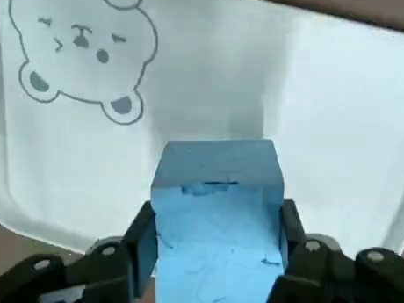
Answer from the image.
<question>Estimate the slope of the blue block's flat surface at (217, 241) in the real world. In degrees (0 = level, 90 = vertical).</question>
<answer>17 degrees.</answer>
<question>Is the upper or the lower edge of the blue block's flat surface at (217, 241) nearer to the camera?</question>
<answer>Upper.</answer>
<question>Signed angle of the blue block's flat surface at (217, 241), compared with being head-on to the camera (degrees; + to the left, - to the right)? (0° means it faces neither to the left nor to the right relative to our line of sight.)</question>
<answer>2</answer>
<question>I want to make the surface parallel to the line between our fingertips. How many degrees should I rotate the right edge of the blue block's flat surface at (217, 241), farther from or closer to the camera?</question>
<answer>Turn it closer to the camera by 2 degrees.</answer>
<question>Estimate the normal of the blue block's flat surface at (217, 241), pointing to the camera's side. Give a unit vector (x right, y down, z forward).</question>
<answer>(-0.08, 0.27, -0.96)</answer>
